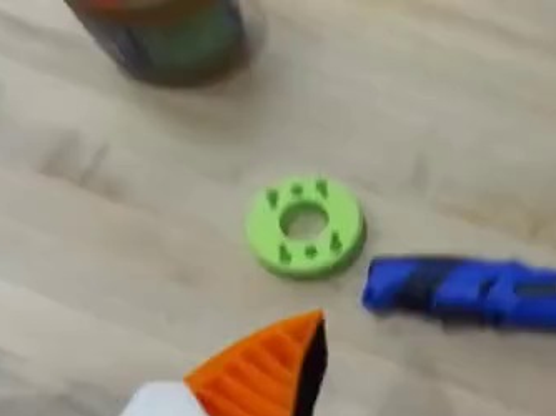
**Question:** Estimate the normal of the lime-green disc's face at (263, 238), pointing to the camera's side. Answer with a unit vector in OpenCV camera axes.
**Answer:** [-0.21, -0.53, -0.82]

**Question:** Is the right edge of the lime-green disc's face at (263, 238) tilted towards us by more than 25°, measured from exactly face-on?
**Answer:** Nope.

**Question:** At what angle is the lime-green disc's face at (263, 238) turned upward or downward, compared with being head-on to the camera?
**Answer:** 30° up.

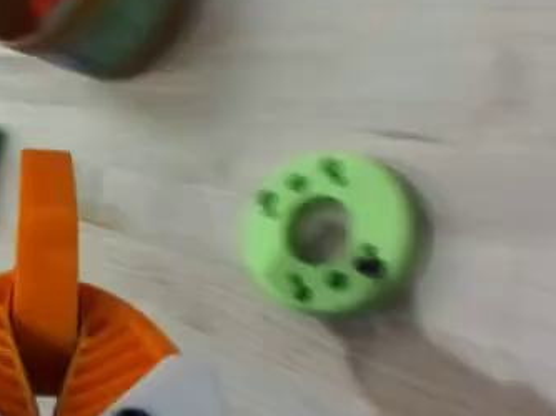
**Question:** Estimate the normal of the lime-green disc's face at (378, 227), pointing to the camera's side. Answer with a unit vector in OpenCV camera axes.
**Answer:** [-0.44, -0.22, -0.87]

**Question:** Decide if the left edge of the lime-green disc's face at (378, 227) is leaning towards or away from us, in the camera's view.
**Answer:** Away.

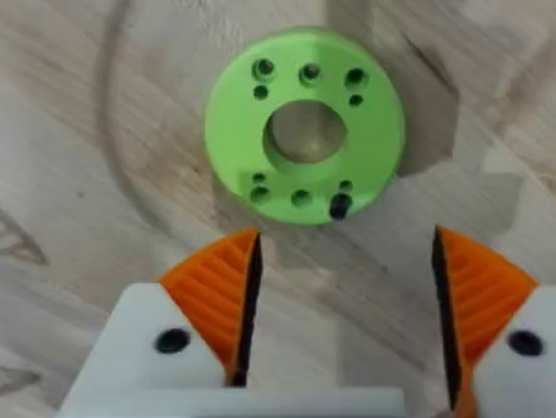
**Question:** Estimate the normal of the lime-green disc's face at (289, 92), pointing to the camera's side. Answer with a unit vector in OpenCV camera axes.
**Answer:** [-0.07, 0.49, -0.87]

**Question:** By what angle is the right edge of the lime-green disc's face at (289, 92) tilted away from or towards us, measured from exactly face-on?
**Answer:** 3° towards.

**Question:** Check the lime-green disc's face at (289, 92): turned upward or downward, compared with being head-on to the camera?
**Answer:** Down.

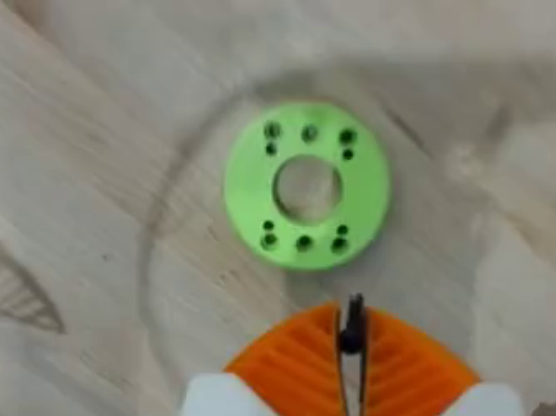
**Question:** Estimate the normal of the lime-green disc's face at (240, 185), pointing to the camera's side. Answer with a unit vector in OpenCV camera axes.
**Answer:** [-0.03, 0.18, -0.98]

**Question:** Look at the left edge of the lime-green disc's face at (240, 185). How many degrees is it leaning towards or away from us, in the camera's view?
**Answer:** 5° away.

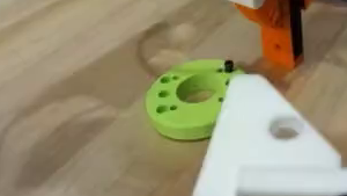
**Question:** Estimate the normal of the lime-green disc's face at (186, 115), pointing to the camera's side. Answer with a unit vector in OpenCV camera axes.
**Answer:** [-0.21, -0.72, -0.66]

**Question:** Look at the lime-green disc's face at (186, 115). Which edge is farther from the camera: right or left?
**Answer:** Left.

